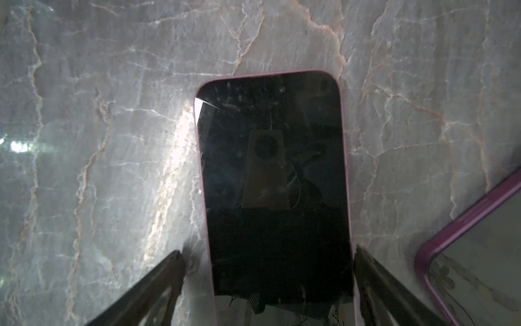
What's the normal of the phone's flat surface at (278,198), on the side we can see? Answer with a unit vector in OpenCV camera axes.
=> x=-0.01, y=0.06, z=-1.00
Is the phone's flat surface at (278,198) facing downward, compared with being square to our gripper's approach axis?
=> no
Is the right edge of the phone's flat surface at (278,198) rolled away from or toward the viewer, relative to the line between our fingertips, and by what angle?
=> 1° away from the viewer
